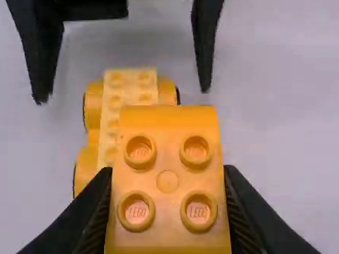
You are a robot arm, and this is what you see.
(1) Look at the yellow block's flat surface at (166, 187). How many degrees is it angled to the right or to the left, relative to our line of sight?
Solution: 0 deg.
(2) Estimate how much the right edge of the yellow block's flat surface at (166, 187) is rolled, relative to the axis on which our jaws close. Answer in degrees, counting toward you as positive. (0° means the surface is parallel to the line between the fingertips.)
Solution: -1
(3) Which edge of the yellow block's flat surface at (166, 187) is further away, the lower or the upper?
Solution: The upper edge.
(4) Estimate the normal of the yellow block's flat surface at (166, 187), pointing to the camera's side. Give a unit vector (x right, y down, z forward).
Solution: (0.00, -0.41, -0.91)
